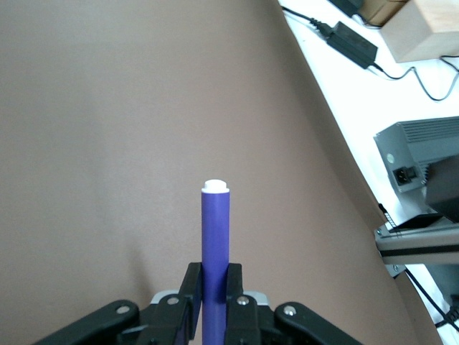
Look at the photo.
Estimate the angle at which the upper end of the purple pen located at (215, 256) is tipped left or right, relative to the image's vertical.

Right by 1°.

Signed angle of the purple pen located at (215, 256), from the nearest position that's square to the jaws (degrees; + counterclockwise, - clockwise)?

-2

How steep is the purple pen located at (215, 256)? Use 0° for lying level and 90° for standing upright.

19°.

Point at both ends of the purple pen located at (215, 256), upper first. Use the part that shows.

(217, 180) and (213, 344)

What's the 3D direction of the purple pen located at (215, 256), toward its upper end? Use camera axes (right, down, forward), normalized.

x=0.02, y=-1.00, z=0.01

